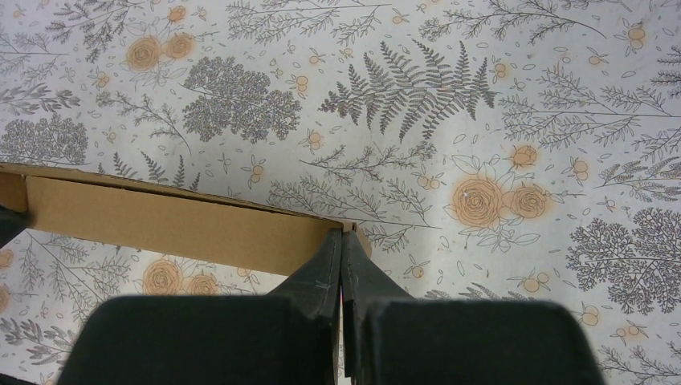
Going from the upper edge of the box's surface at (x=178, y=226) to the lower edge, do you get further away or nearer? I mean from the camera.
Further away.

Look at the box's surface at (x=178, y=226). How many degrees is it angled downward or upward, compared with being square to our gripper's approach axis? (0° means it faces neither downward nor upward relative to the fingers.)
Up by 43 deg.

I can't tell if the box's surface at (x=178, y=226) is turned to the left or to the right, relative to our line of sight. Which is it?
Left.

